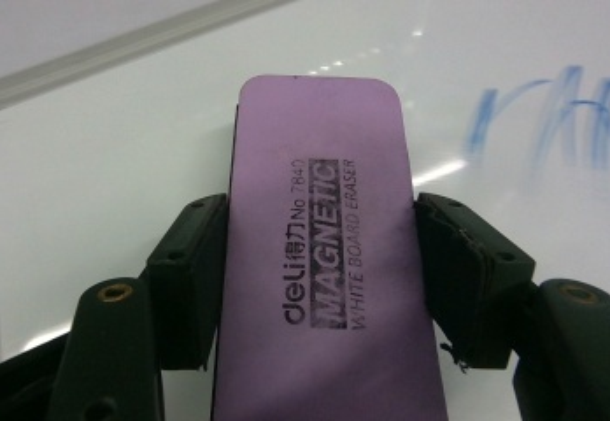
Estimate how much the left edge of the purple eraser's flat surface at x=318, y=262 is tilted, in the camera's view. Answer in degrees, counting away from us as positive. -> -7
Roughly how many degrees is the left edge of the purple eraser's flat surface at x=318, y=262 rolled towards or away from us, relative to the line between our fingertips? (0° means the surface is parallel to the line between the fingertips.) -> 2 degrees towards.
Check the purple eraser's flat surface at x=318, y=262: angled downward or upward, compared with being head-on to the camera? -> Up.
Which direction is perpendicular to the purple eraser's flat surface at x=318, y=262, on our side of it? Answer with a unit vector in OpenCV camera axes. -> x=0.08, y=-0.42, z=-0.90
